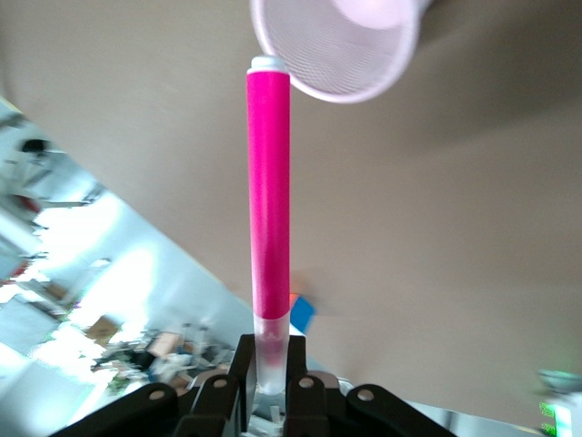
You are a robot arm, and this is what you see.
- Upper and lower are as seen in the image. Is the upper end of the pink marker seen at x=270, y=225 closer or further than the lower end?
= closer
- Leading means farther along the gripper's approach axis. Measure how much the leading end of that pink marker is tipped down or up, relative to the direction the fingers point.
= 70° down
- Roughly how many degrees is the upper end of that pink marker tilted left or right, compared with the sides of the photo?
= 1° left
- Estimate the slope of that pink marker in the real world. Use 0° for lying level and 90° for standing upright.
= 26°
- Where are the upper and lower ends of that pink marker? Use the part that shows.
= x=269, y=56 and x=272, y=394
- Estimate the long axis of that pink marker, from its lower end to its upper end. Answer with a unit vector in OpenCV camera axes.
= x=0.02, y=-0.91, z=-0.41
